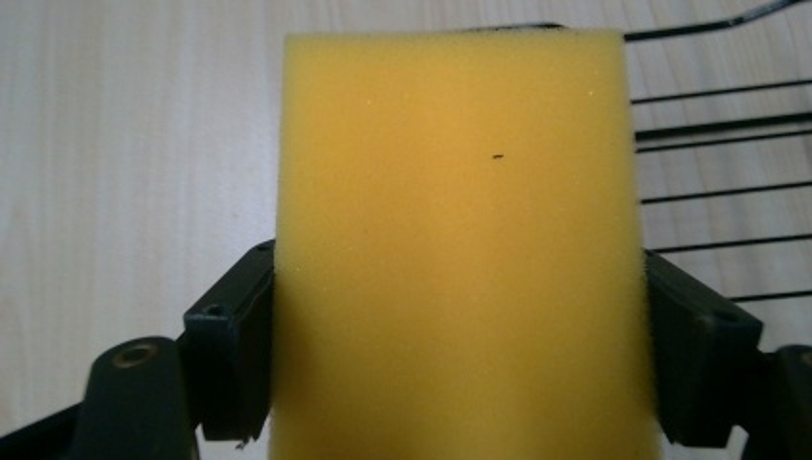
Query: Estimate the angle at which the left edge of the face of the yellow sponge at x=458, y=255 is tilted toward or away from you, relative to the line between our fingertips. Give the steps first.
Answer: Normal (right, down, forward): x=-0.01, y=-0.08, z=-1.00
Line between the fingertips: x=1.00, y=0.01, z=0.01
Result: Away by 1 deg.
